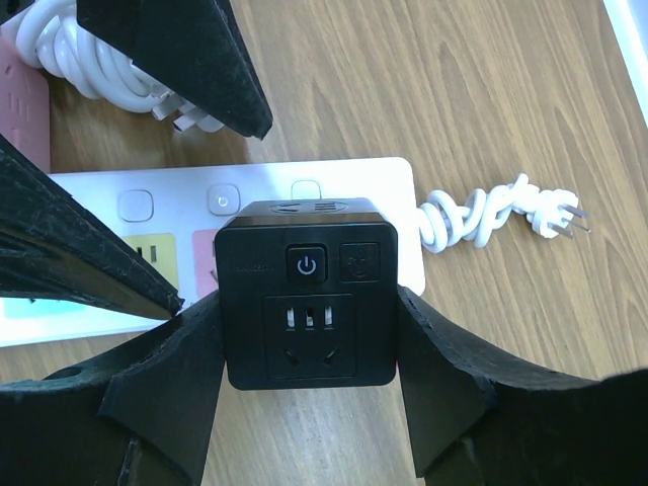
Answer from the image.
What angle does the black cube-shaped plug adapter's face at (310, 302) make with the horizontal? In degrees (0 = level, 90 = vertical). 21°
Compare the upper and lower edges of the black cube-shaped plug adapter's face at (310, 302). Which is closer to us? upper
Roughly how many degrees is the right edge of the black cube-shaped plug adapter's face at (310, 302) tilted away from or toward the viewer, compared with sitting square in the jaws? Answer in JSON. {"direction": "away", "degrees": 2}
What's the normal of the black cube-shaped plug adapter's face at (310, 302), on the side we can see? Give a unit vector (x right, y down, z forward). (0.02, 0.23, -0.97)
